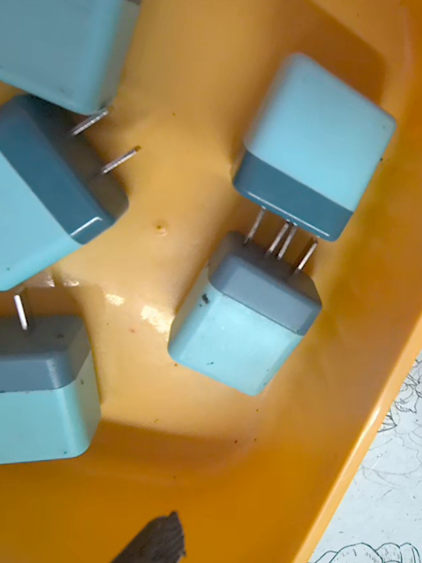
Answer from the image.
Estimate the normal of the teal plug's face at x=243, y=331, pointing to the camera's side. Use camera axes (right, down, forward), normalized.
x=-0.05, y=0.42, z=-0.91

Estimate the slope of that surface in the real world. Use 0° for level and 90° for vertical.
2 degrees.

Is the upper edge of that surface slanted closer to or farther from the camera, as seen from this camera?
Closer.

